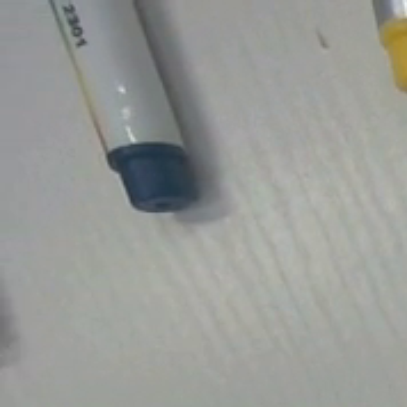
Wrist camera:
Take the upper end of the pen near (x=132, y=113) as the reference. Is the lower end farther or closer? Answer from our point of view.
Closer.
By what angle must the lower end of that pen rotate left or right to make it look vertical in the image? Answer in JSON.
{"turn": "left", "degrees": 21}
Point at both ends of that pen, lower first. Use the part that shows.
(x=170, y=212) and (x=88, y=0)
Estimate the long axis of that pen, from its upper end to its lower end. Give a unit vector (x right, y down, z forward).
[0.23, 0.91, -0.34]
